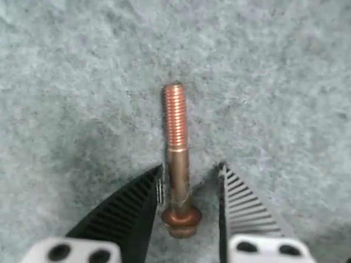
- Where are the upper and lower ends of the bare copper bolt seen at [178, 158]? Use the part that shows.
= [174, 84] and [183, 238]
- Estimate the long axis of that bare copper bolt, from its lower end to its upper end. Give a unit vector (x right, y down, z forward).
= [-0.06, -0.96, -0.28]
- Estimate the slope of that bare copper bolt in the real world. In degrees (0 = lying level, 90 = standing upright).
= 4°
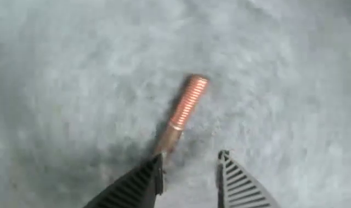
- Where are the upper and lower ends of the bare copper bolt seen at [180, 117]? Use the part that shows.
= [200, 75] and [160, 158]
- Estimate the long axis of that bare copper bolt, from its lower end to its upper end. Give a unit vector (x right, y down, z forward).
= [0.41, -0.87, -0.27]
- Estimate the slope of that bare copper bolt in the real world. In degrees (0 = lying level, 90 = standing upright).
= 1°
